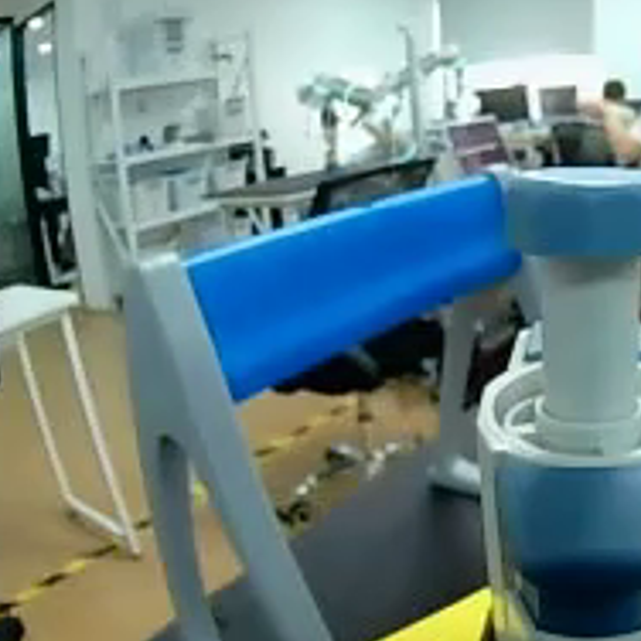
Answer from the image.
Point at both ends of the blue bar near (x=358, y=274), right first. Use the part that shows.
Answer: (x=510, y=216) and (x=209, y=335)
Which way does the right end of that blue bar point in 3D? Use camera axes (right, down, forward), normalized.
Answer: x=0.70, y=-0.31, z=0.65
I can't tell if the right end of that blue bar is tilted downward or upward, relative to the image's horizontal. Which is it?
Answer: Up.
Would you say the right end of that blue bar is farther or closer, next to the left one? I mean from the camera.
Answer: Farther.
